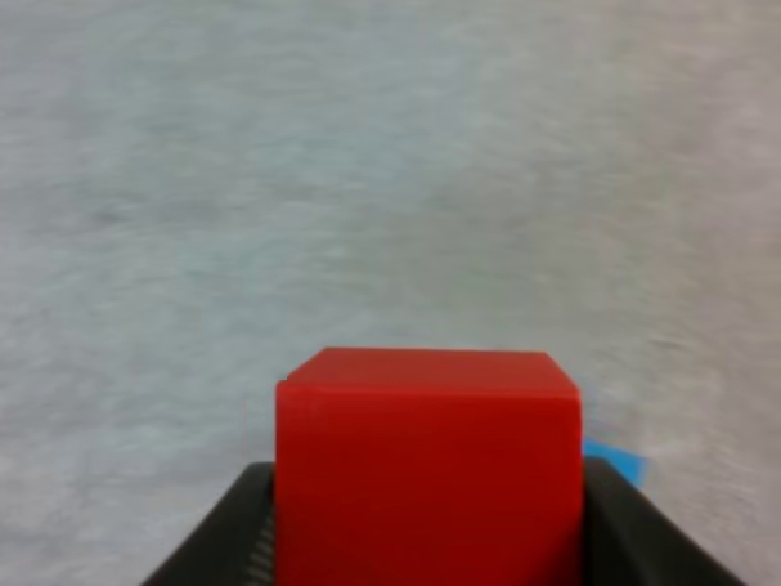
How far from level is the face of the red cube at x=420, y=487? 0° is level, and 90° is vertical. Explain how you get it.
Normal (right, down, forward): (0.02, -0.06, -1.00)
Up: (0.05, -0.09, -1.00)
Result: 2 deg
